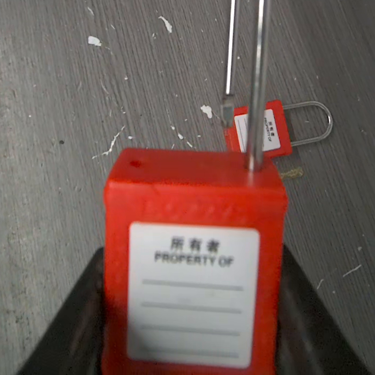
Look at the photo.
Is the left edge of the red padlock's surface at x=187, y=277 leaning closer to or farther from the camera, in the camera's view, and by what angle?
farther from the camera by 2 deg
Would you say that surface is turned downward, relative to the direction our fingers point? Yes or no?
no
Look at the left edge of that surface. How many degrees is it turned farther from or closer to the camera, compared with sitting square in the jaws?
farther from the camera by 1 deg
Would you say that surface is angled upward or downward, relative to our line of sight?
downward
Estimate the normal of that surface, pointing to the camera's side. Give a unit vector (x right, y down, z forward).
[-0.02, 0.43, -0.90]
